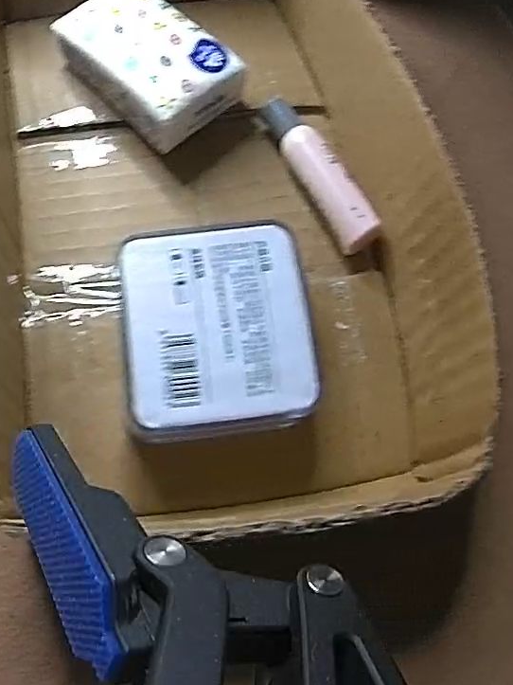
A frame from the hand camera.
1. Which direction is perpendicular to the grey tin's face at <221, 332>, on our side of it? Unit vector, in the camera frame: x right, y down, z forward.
(0.24, -0.28, -0.93)
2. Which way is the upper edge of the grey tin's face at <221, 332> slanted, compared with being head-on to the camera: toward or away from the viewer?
Away.
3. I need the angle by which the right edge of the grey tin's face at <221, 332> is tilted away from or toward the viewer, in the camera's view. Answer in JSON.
{"direction": "away", "degrees": 11}
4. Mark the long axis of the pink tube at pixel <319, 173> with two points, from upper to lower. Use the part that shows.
<269, 99> and <364, 251>
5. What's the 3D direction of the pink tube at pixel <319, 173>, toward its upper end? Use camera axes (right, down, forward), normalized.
(-0.40, -0.89, 0.22)
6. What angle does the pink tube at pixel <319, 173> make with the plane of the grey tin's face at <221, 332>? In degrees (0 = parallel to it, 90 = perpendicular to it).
3 degrees.
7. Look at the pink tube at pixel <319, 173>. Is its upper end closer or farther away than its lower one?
Farther away.
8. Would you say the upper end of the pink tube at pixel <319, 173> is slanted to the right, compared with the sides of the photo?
No.
